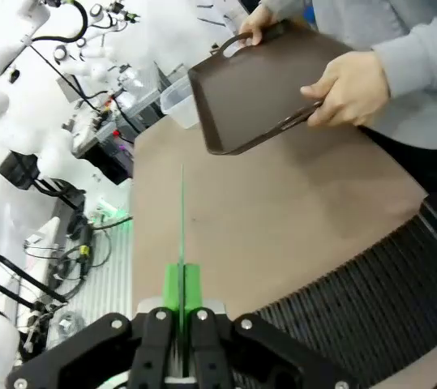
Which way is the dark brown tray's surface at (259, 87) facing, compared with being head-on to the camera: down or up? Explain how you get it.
Normal (right, down, forward): [-0.48, -0.57, -0.67]
Result: Up.
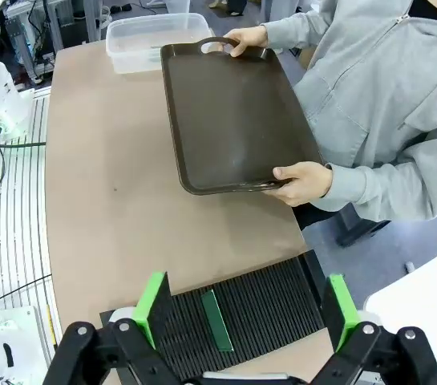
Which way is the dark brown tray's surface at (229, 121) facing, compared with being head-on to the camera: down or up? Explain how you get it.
Normal (right, down, forward): [0.19, -0.39, -0.90]
Result: Up.
